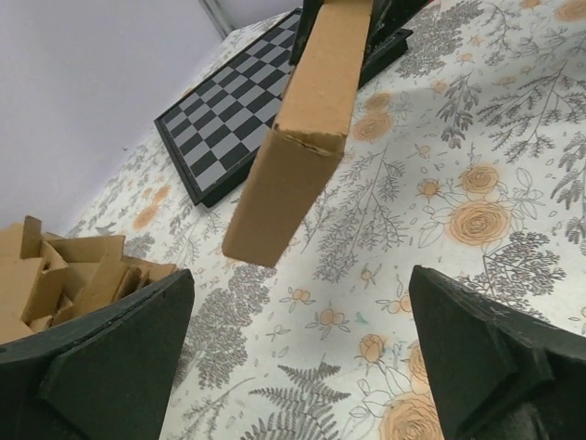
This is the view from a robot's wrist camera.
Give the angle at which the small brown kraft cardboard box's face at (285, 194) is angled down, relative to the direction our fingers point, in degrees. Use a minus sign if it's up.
1

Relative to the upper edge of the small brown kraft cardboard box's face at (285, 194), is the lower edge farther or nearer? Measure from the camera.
farther

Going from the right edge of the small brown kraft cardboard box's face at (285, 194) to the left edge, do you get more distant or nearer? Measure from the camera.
more distant

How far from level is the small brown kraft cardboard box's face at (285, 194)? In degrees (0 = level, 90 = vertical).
88 degrees

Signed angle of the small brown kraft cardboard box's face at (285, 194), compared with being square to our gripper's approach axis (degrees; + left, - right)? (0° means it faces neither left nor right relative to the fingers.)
10

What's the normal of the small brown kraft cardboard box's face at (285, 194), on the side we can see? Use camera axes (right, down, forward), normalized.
[-0.19, 0.75, -0.63]

